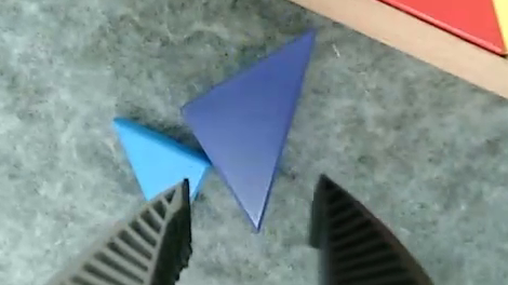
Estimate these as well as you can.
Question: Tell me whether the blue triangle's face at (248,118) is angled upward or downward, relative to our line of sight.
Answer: Downward.

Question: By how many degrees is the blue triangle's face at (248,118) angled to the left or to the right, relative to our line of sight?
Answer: 5° to the left.

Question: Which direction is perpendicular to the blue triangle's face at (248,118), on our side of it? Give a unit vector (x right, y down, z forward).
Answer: [-0.07, 0.26, -0.96]

